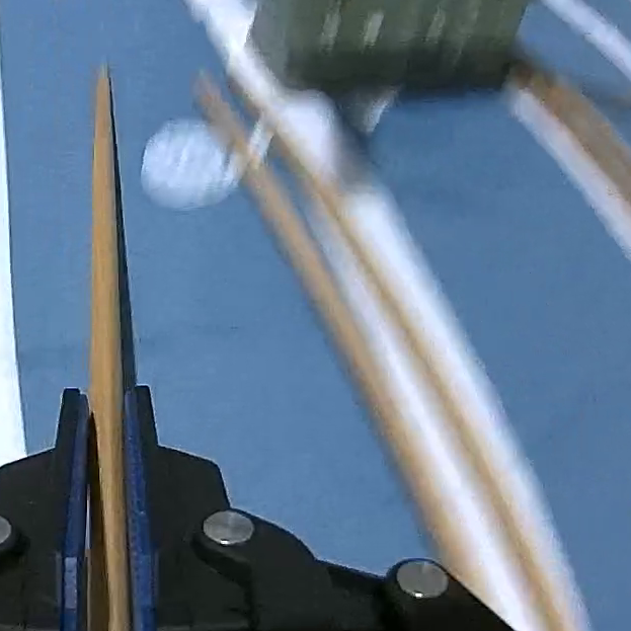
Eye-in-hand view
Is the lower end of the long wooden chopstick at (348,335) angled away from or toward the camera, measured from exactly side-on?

toward the camera

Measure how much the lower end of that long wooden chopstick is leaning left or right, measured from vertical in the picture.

right by 28 degrees

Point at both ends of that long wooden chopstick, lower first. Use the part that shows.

(473,602) and (195,78)

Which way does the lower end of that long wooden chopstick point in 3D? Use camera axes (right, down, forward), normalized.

x=0.42, y=0.79, z=-0.45

